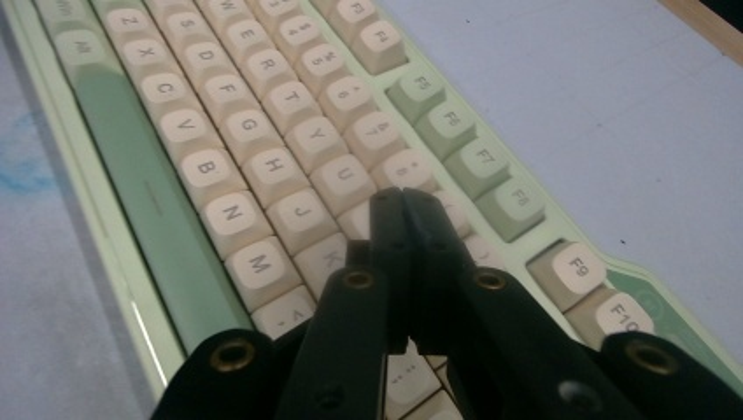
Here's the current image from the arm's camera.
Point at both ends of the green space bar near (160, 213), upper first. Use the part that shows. (97, 65) and (216, 344)
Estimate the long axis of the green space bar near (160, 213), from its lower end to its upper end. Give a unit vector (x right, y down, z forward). (-0.52, -0.79, 0.32)
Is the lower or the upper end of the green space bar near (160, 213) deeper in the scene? Upper.
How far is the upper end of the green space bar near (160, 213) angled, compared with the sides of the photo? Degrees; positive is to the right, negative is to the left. -23
